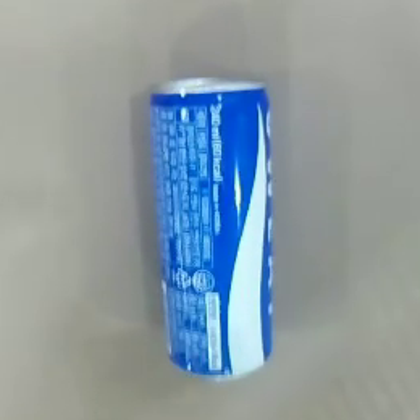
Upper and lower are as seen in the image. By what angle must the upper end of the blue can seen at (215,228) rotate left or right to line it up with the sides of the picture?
Turn it 3° right.
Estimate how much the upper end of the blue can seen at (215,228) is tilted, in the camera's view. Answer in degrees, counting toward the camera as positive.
18
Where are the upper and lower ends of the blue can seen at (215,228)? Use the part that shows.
(207,80) and (222,376)
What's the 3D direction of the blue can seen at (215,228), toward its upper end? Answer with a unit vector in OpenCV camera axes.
[-0.05, -0.96, -0.26]
